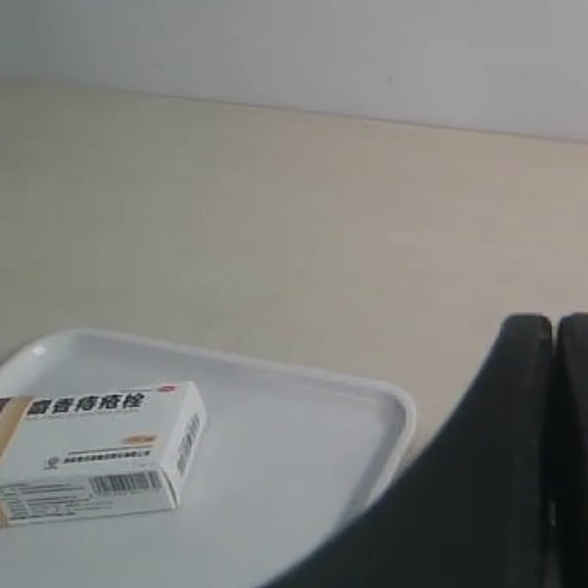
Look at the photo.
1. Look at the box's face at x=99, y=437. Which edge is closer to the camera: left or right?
Right
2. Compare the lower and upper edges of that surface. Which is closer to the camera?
Lower
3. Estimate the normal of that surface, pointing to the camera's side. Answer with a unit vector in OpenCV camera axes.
x=-0.17, y=-0.76, z=-0.63
